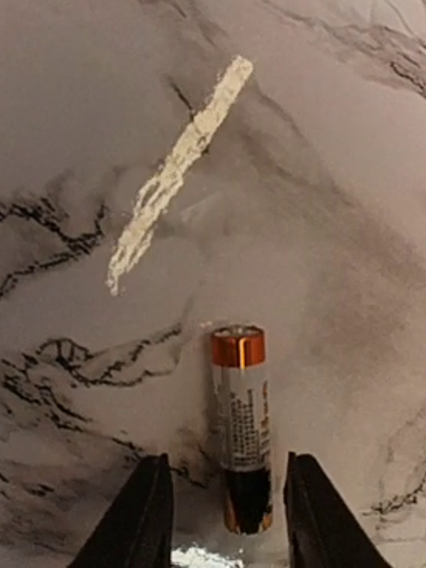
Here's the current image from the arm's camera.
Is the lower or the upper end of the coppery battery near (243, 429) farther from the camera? Lower
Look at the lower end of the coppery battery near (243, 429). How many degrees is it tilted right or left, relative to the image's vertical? Right by 3°
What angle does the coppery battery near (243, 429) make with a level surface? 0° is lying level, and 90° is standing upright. 2°
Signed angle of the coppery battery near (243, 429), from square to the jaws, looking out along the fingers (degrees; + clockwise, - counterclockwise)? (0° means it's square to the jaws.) -3
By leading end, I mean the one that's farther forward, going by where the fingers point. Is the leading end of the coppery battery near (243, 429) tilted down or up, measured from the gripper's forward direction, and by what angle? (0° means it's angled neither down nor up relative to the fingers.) Up by 67°
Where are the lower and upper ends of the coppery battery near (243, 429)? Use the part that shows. (249, 533) and (236, 325)
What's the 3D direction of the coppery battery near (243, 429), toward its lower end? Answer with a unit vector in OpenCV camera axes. (0.07, 0.99, 0.16)
